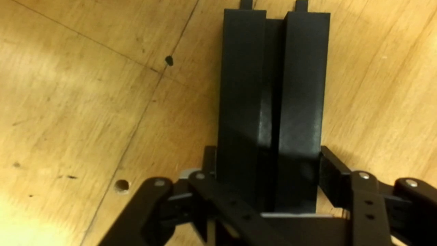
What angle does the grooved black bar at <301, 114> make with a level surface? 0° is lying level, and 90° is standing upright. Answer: 2°.
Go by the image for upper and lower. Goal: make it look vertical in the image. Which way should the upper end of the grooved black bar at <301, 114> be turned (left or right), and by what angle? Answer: Turn it left by 4°.
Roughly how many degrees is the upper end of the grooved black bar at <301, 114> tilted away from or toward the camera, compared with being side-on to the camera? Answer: Toward by 2°.
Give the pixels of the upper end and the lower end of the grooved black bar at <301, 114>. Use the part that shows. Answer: <308, 10> and <294, 213>
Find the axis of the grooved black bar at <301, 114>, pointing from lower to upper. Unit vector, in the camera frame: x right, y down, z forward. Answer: x=0.04, y=-1.00, z=-0.08
